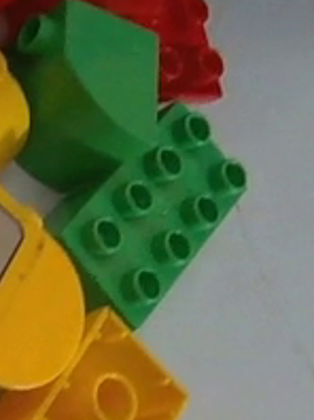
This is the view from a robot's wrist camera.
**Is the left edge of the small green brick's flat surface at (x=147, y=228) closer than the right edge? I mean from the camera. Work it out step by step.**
Normal (right, down, forward): [0.72, -0.32, -0.62]
Result: yes

